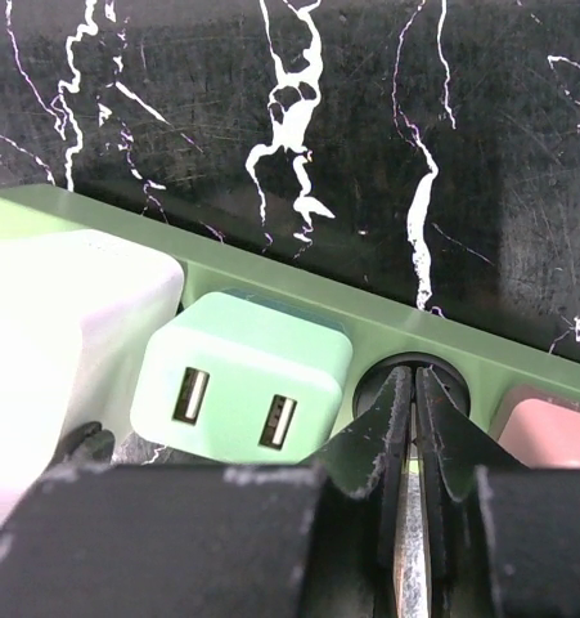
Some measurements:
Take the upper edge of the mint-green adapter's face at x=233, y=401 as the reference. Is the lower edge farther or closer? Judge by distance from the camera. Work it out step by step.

Normal (right, down, forward): [-0.14, 0.23, -0.96]
Result: farther

